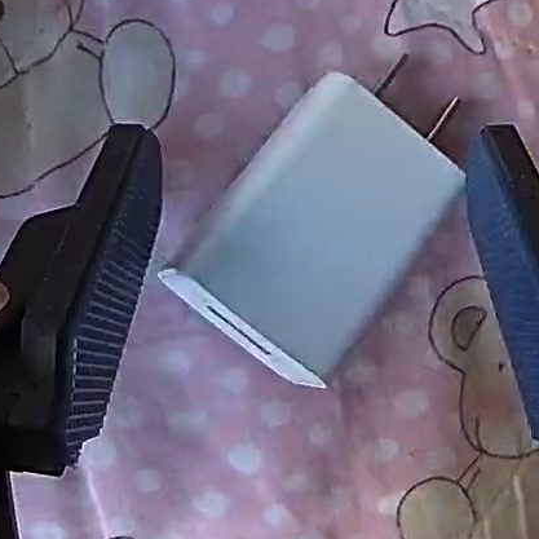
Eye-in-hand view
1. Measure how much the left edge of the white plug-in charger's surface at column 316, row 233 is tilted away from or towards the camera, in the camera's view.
towards the camera by 11°
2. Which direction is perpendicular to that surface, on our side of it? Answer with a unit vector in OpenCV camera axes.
(0.13, 0.00, -0.99)
